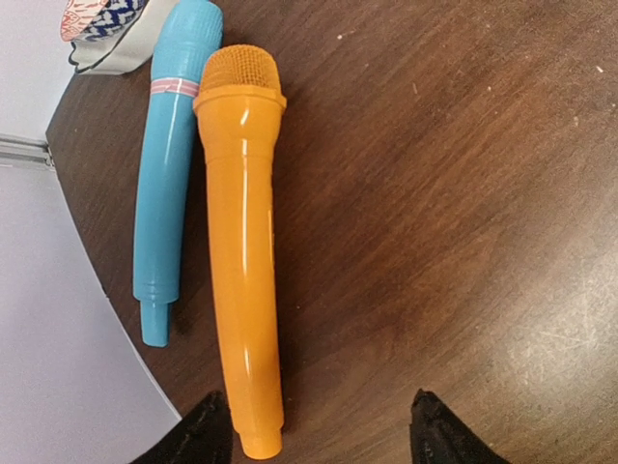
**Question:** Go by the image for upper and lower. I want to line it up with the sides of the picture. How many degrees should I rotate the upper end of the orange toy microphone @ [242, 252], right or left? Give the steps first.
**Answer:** Ends: upper [239, 45]; lower [265, 458]
Result: Turn it 4 deg right

